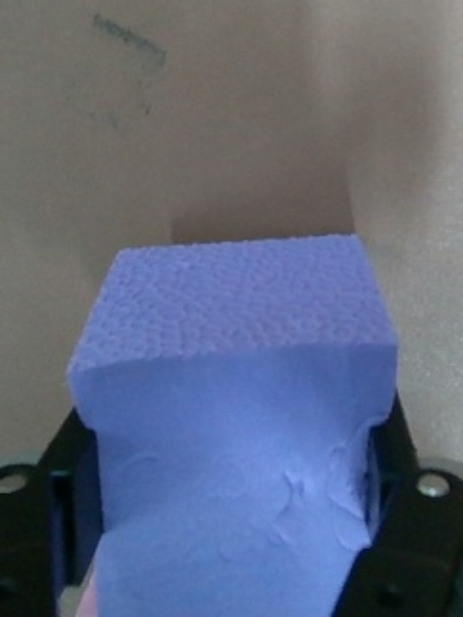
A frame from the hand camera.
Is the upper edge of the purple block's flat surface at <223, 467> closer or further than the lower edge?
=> closer
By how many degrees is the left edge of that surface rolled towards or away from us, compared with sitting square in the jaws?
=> towards us by 1°
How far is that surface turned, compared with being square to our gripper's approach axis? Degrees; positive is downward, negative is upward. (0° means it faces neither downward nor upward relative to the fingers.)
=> 8
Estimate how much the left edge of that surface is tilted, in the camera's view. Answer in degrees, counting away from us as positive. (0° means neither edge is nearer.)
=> 4
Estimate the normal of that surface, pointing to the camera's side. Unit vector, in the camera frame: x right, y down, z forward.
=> x=-0.05, y=0.40, z=-0.91
